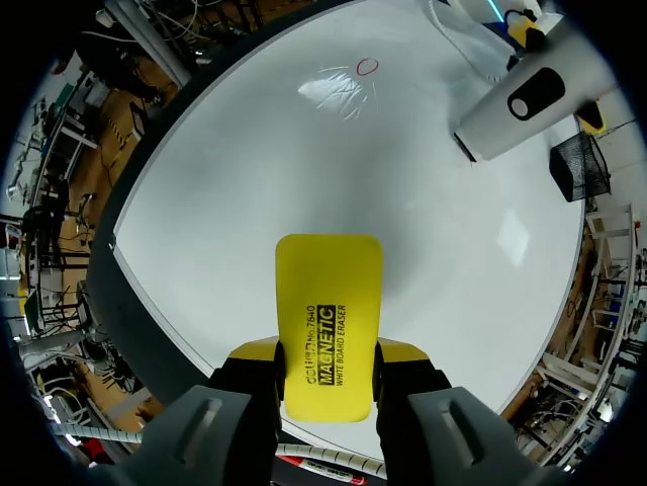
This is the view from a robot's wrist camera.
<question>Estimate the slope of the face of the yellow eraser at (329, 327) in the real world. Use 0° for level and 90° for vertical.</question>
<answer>1 deg</answer>
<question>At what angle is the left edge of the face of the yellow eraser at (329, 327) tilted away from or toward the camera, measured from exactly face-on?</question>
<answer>1 deg away</answer>
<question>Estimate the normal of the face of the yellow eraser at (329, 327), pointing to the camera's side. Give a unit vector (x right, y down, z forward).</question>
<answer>x=-0.04, y=-0.05, z=-1.00</answer>
